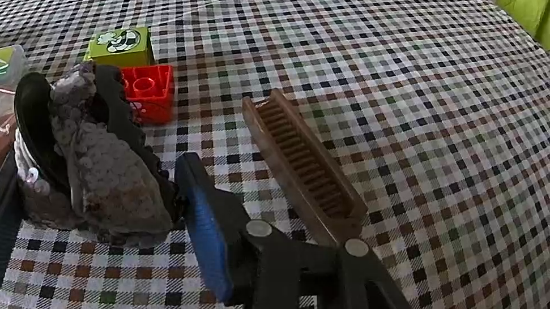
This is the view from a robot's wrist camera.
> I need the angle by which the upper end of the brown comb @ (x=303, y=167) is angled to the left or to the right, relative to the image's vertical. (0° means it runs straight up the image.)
left by 33°
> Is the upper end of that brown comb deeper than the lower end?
yes
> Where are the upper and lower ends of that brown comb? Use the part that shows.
(x=252, y=92) and (x=349, y=243)
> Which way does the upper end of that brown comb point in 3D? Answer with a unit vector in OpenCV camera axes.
[-0.46, -0.70, 0.55]
